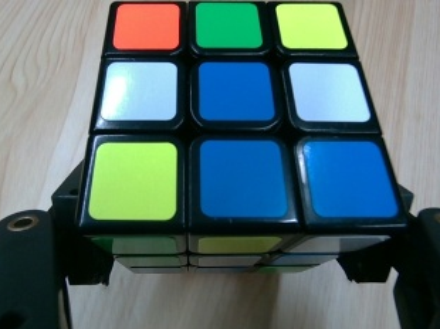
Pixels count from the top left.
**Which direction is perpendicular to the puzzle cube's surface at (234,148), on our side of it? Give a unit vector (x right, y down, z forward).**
(0.07, -0.38, -0.92)

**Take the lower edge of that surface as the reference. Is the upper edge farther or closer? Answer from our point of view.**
Farther

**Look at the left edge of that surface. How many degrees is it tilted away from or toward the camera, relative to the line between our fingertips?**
0 deg

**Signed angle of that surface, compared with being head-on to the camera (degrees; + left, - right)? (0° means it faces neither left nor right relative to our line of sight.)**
-7

